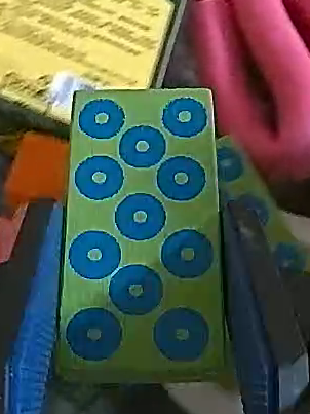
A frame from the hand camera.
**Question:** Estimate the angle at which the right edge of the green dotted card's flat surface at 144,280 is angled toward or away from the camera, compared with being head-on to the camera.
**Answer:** 1 deg toward

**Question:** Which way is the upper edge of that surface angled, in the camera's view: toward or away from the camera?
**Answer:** away

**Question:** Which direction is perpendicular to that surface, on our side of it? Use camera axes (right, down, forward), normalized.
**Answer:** [0.00, -0.27, -0.96]

